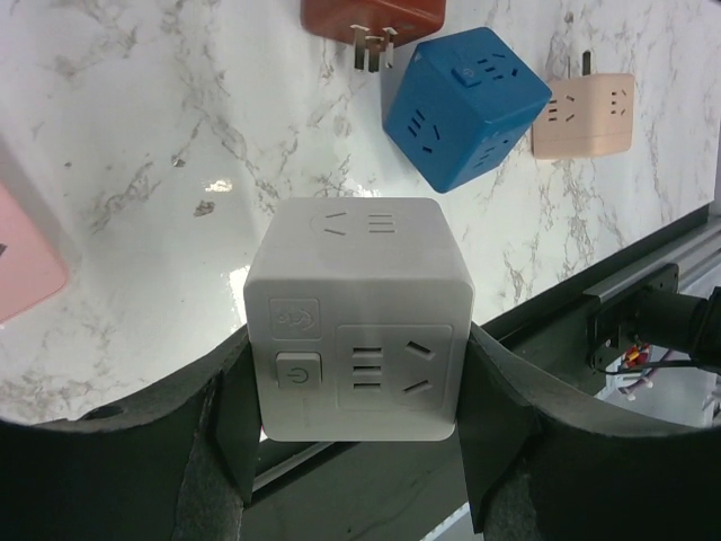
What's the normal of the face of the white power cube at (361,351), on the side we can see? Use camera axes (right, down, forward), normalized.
(0.02, 0.42, -0.91)

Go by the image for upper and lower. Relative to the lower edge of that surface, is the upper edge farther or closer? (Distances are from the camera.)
Closer

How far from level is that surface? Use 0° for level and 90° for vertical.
36 degrees

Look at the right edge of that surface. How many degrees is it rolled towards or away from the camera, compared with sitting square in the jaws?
2 degrees away from the camera

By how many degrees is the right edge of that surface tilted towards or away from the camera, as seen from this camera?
2 degrees away from the camera

